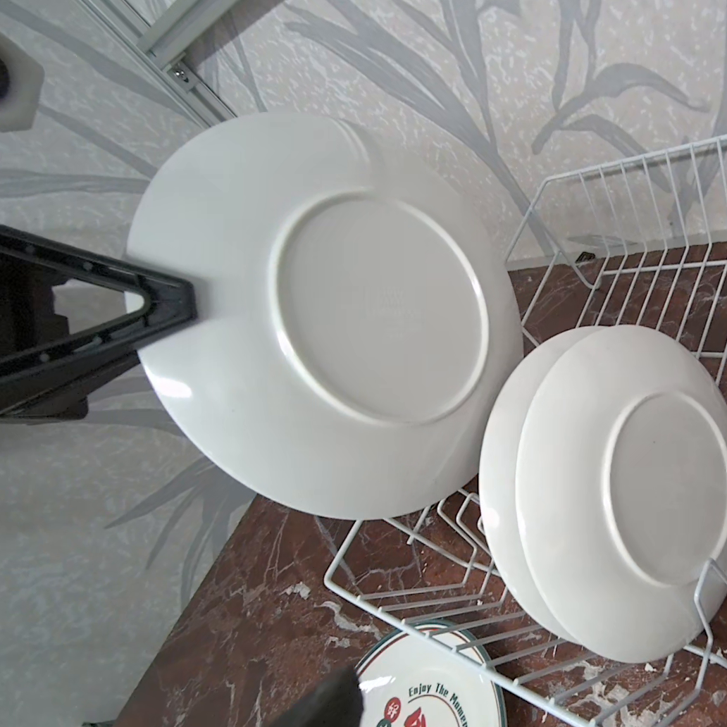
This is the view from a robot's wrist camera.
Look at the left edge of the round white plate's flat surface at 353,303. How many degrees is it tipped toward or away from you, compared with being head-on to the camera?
18 degrees toward me.
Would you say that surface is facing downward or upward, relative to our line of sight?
Upward.
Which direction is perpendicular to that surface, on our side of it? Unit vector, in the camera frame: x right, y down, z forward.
[0.30, -0.18, -0.94]
